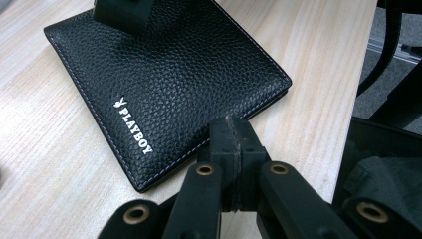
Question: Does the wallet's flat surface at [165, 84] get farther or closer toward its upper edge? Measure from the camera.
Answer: Farther

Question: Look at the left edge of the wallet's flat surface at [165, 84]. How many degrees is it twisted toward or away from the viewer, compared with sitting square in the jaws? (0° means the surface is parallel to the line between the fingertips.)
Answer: 2° toward the viewer

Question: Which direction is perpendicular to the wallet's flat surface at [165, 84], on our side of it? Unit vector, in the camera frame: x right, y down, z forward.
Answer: [0.03, -0.38, -0.92]

